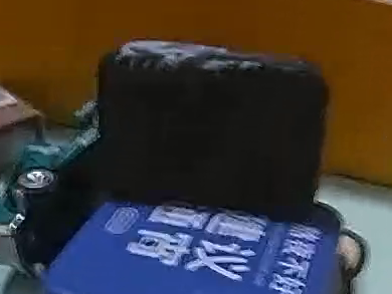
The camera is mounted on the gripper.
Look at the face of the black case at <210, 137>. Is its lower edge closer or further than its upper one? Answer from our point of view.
Further
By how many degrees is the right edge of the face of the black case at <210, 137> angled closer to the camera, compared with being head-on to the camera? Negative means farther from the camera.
7
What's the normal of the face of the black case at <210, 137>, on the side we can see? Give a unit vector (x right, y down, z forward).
(-0.15, 0.27, -0.95)
